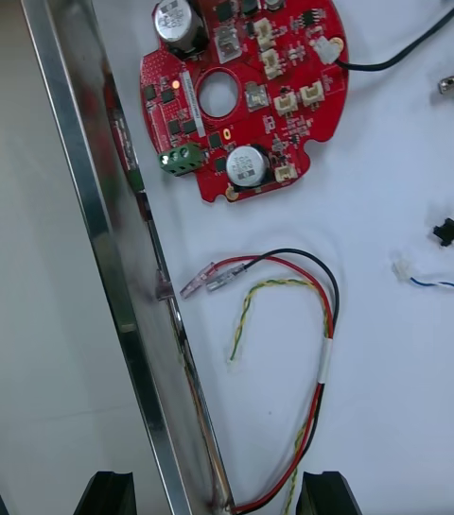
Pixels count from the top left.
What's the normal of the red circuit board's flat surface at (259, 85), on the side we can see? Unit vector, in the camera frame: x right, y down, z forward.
(-0.28, 0.17, -0.95)

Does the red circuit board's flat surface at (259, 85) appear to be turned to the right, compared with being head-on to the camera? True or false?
False.

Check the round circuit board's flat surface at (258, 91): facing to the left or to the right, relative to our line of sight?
Left.

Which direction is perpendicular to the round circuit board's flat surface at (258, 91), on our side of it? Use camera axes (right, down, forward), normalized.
(-0.28, 0.17, -0.95)

